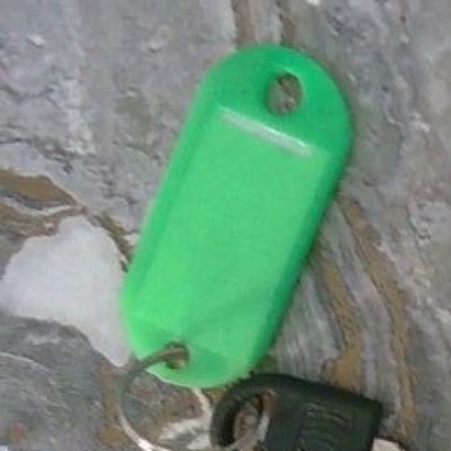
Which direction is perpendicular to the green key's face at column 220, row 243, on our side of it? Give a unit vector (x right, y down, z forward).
x=-0.50, y=-0.19, z=-0.84
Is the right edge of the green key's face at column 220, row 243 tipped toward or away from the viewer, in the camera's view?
toward
